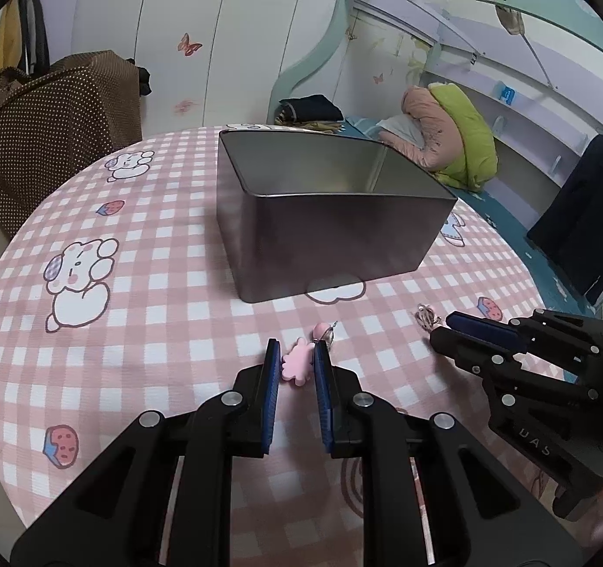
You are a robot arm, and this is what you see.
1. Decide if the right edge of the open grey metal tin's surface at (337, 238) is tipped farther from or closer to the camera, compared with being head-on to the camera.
Farther
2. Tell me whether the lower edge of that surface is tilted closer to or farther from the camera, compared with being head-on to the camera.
Farther
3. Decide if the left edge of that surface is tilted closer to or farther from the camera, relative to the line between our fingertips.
Closer
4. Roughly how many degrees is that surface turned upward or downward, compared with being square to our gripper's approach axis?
Down by 35 deg
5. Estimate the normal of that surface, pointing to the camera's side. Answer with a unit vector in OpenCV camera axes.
[0.37, 0.73, -0.58]
